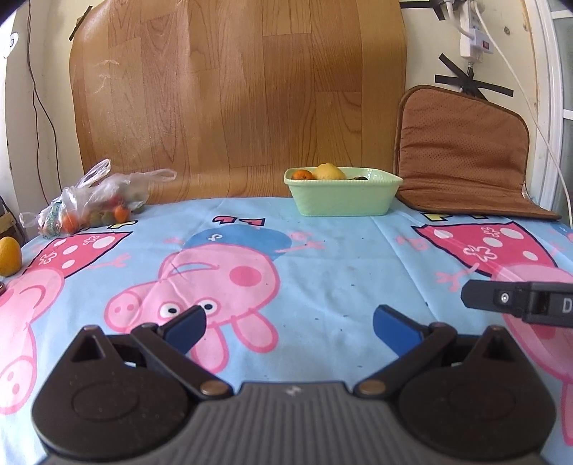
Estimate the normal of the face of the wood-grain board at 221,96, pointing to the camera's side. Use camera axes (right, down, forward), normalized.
x=-0.07, y=0.47, z=-0.88
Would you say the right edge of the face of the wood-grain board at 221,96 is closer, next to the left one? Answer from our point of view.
yes
